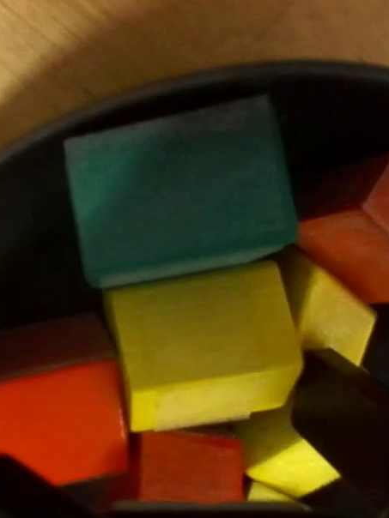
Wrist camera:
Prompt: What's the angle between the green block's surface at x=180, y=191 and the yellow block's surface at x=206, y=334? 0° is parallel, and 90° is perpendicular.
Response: 14°

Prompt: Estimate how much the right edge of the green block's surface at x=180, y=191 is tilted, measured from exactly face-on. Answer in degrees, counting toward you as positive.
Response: -9

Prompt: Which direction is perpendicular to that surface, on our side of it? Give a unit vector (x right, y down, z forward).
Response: (0.17, 0.07, -0.98)

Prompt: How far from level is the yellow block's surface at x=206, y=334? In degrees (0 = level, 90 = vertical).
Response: 31°

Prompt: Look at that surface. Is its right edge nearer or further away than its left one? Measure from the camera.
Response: further away

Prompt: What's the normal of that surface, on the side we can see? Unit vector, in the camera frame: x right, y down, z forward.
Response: (0.19, -0.17, -0.97)

